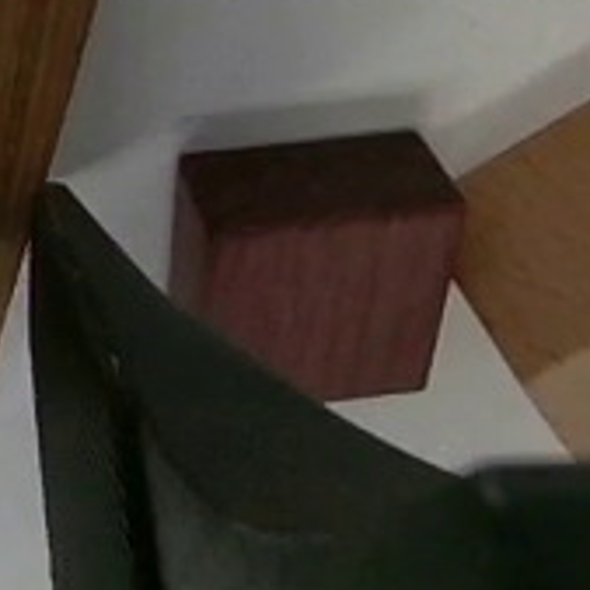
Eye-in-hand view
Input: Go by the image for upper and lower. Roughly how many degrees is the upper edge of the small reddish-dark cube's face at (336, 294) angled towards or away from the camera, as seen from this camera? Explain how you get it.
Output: Normal (right, down, forward): x=0.29, y=0.67, z=-0.69
Result: 44 degrees towards.
